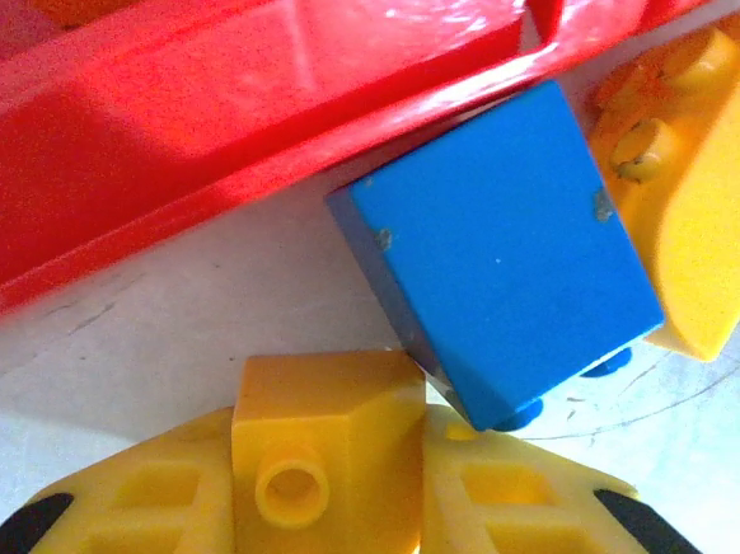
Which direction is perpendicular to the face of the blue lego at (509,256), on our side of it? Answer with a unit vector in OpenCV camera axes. [0.20, 0.11, -0.97]
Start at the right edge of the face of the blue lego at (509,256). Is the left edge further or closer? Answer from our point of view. closer
